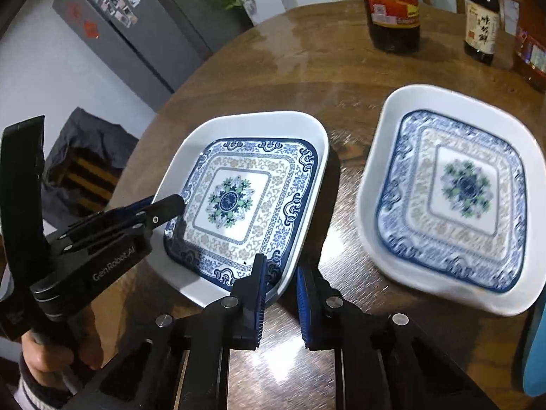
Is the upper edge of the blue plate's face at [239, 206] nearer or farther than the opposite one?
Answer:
farther
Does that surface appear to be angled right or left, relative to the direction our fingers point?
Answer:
left
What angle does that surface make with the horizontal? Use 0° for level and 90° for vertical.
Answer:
1°
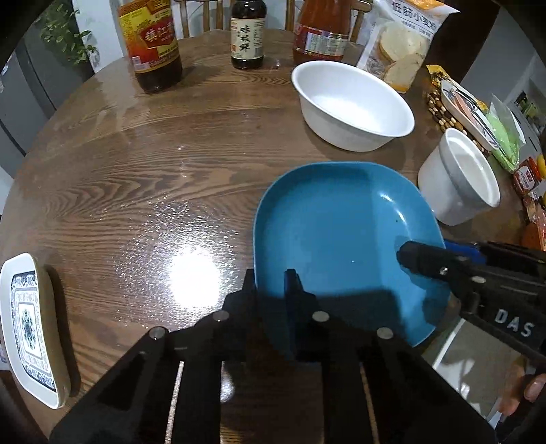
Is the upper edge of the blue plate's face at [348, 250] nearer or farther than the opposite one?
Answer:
farther
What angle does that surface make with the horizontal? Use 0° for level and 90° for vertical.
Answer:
3°
